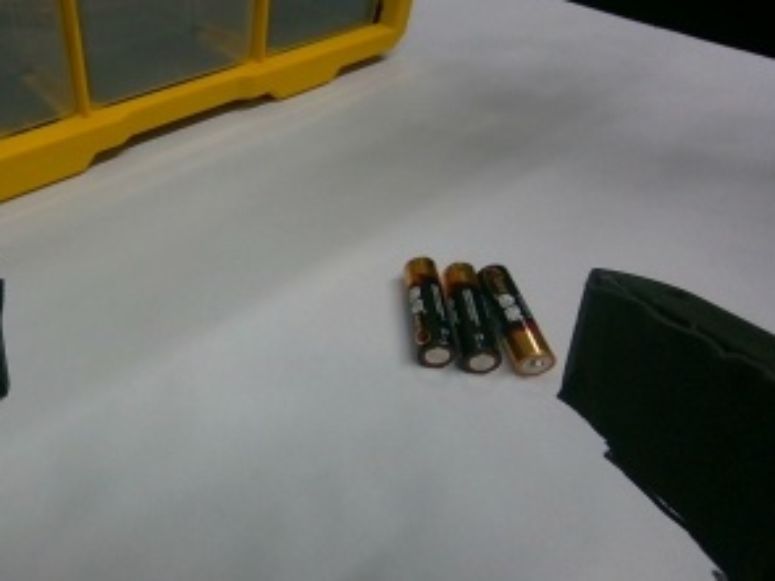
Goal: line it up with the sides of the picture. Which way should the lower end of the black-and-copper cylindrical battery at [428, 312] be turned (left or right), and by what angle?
Turn it 11 degrees left
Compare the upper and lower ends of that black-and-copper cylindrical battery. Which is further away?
Upper
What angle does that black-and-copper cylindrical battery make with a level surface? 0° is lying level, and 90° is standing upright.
3 degrees
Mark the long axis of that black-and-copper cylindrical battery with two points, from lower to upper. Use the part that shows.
[439, 367] and [417, 258]
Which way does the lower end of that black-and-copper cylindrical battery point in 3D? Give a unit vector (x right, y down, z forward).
[0.09, 0.74, -0.67]
